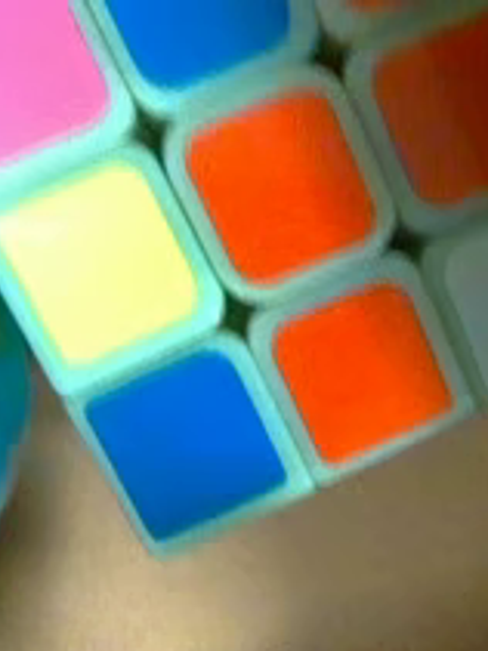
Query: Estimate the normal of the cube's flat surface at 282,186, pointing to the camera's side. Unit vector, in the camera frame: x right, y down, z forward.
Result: (-0.03, 0.05, -1.00)
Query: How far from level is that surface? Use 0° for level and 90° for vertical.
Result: 2 deg
